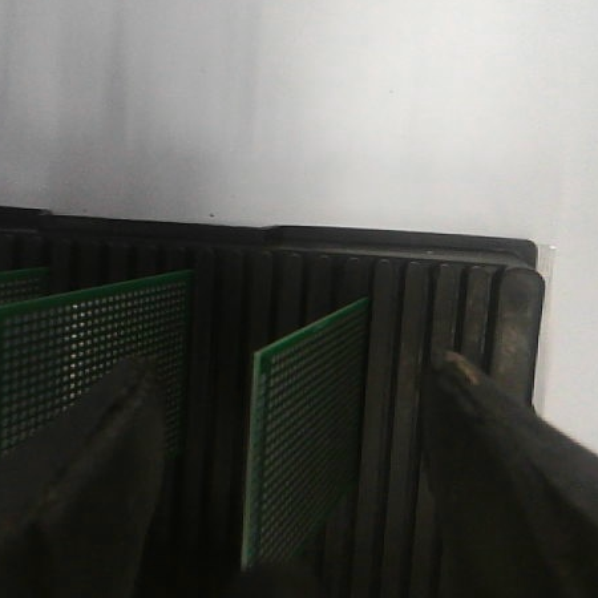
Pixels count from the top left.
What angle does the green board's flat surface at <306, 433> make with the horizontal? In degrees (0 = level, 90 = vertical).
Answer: 71 degrees.
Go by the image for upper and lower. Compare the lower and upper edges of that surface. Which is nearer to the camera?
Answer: The upper edge.
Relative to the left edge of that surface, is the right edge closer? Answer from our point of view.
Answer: No.
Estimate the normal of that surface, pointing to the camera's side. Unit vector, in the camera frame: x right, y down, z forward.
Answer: (0.91, 0.16, -0.37)
